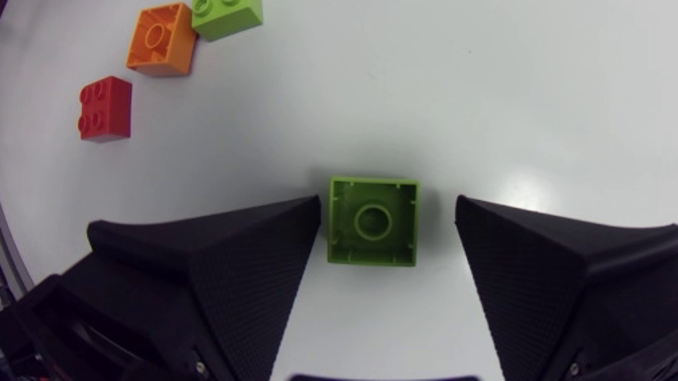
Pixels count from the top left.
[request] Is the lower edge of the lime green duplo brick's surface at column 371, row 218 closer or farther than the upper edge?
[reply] farther
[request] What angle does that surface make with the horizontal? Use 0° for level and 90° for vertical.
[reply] 5°
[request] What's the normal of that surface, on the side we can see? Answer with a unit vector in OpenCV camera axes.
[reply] (-0.17, 0.16, -0.97)
